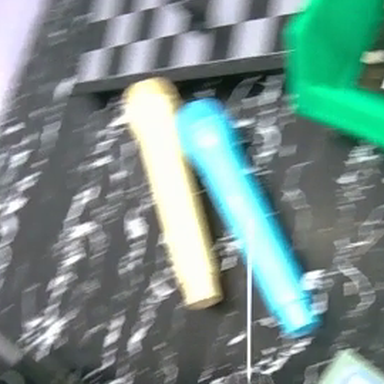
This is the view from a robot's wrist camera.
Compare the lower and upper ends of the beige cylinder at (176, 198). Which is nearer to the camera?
The lower end
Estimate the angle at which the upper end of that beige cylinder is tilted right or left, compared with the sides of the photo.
16° left
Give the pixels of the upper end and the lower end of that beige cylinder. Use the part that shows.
(142, 80) and (207, 306)
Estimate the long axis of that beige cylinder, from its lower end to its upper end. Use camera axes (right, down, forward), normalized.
x=-0.25, y=-0.85, z=0.47
